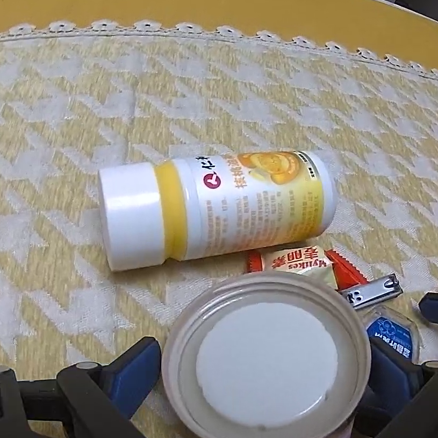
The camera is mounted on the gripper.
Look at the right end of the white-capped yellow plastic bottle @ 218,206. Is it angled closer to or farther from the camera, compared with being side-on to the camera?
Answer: Farther.
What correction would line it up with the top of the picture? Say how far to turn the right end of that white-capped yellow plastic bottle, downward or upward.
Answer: Turn it down by 8 degrees.
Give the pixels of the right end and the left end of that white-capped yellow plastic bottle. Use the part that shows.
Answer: 335,190 and 101,225
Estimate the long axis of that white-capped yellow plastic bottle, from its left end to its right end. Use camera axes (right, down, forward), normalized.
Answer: [0.94, -0.15, 0.32]
